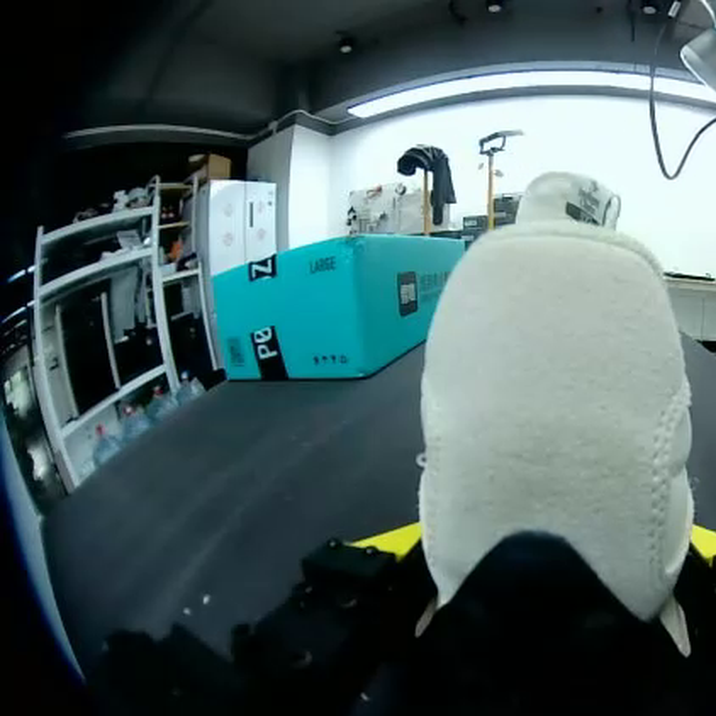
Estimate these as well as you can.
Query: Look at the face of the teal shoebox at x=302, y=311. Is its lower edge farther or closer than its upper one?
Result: farther
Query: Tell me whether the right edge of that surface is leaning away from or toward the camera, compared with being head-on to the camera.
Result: toward the camera
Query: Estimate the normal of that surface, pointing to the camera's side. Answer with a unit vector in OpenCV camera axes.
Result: x=-0.52, y=0.30, z=-0.80
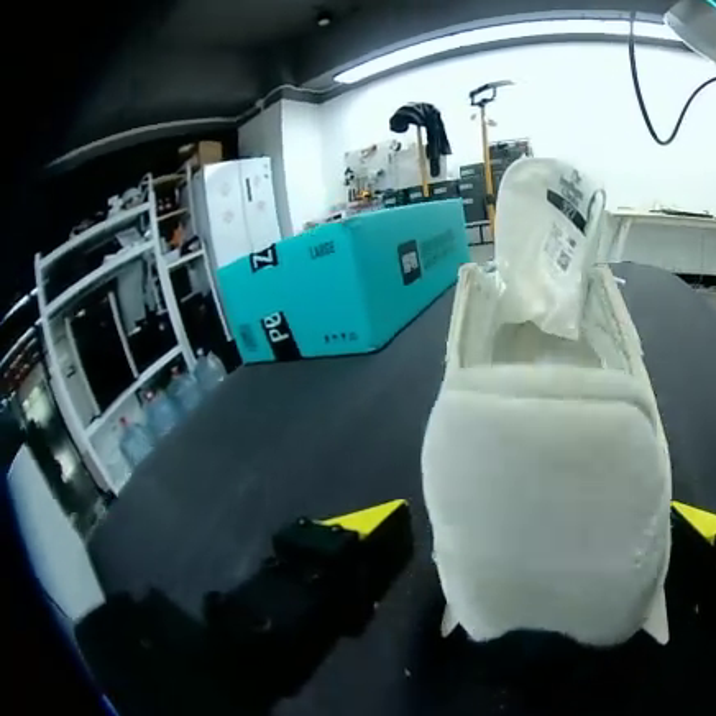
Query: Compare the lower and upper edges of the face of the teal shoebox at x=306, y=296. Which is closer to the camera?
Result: the upper edge
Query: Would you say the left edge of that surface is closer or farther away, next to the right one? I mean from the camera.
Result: farther away
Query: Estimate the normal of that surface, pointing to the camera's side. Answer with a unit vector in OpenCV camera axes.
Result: x=-0.50, y=0.47, z=-0.73
